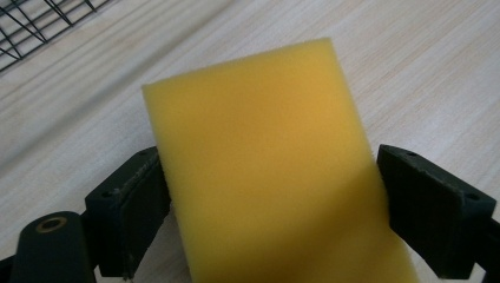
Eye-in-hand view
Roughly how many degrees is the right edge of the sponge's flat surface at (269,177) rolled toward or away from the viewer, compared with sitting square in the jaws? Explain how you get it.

Normal (right, down, forward): x=0.06, y=-0.12, z=-0.99
Line between the fingertips: x=1.00, y=0.00, z=0.00
Result: 4° away

